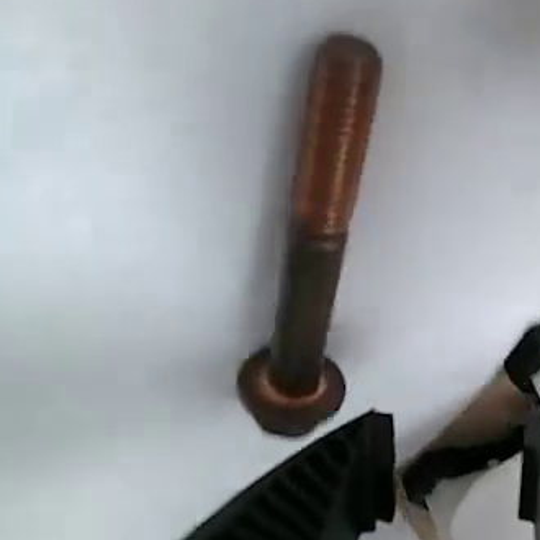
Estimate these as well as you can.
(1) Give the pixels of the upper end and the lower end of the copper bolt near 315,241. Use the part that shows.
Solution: 348,34 and 283,436
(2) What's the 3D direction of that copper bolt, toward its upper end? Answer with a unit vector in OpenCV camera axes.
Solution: (0.09, -0.75, -0.66)
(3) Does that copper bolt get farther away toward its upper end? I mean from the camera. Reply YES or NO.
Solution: NO
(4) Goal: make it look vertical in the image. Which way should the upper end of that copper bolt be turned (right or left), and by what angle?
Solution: turn it left by 9 degrees
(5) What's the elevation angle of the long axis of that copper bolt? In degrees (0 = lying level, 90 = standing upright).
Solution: 1 degree
